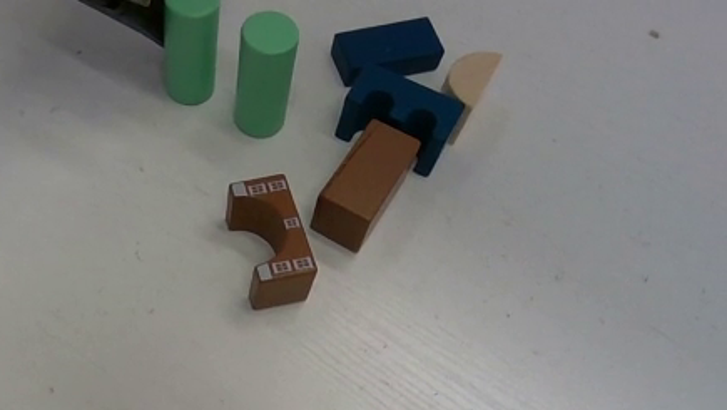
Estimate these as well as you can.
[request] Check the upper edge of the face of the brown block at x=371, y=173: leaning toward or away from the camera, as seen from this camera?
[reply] away from the camera
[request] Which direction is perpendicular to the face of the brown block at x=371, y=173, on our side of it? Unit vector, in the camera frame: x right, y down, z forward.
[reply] [0.24, -0.57, -0.78]
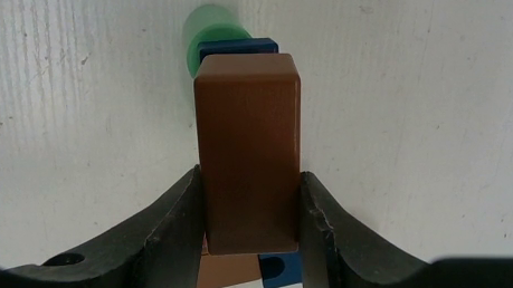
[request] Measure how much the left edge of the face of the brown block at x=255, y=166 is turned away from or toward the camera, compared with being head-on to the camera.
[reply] 4 degrees toward the camera
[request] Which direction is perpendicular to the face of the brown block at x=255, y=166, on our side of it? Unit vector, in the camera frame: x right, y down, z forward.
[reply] [0.06, 0.41, -0.91]
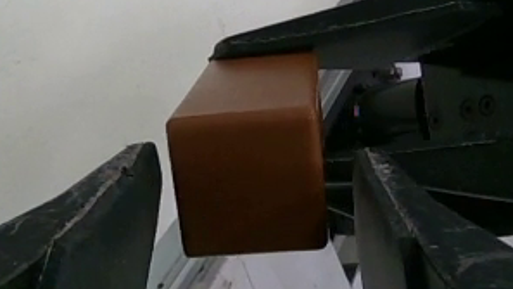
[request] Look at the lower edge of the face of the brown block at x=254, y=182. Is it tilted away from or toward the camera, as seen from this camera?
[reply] away from the camera
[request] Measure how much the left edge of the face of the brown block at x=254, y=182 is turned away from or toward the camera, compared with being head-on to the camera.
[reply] 4 degrees away from the camera
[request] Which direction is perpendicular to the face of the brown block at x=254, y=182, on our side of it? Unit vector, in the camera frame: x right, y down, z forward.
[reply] [-0.06, 0.30, -0.95]
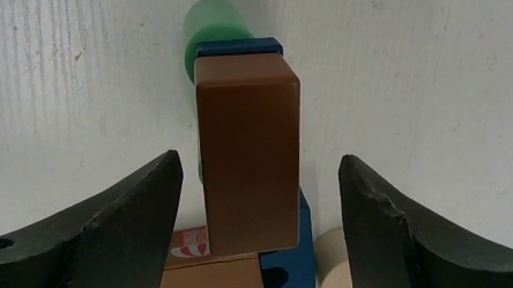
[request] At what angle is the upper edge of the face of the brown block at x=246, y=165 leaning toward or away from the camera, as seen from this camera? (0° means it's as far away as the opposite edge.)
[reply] 29 degrees toward the camera
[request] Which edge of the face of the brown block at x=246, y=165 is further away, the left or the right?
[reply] the right edge
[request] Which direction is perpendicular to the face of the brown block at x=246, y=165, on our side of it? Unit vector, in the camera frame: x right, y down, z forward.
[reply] [0.17, 0.44, -0.88]
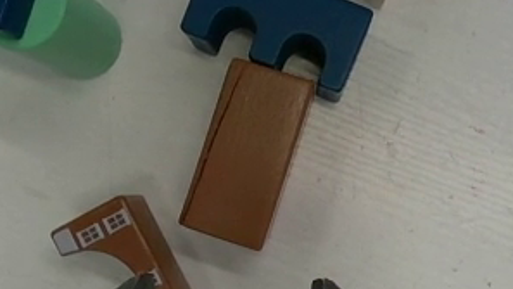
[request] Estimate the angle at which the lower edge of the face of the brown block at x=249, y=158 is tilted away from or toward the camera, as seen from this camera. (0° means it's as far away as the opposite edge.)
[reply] 3 degrees toward the camera
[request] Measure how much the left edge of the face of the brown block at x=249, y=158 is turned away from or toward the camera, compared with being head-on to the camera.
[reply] 5 degrees away from the camera
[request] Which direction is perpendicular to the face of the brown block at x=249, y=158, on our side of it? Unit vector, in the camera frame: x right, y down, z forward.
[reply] [-0.08, -0.07, -0.99]
